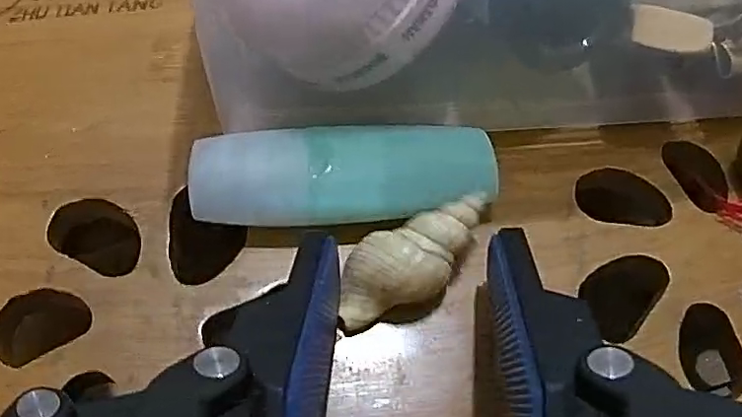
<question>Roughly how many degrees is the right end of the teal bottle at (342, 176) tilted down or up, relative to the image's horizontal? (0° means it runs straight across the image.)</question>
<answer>5° up.</answer>
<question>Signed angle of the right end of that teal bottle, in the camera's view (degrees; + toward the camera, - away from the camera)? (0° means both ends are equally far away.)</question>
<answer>-4</answer>
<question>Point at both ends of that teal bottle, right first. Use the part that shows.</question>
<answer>(497, 160) and (186, 188)</answer>
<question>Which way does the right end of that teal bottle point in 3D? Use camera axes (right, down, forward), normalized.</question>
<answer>x=0.99, y=-0.10, z=0.11</answer>
